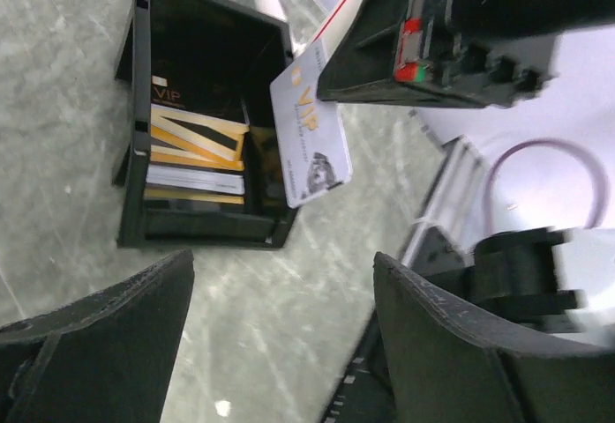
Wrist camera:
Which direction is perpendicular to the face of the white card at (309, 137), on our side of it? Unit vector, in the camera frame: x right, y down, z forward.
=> (-0.75, -0.07, -0.66)
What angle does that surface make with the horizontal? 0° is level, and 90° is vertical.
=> 84 deg
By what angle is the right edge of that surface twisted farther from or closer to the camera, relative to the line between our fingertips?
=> Closer to the camera by 50 deg
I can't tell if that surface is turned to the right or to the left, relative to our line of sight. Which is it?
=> To the left
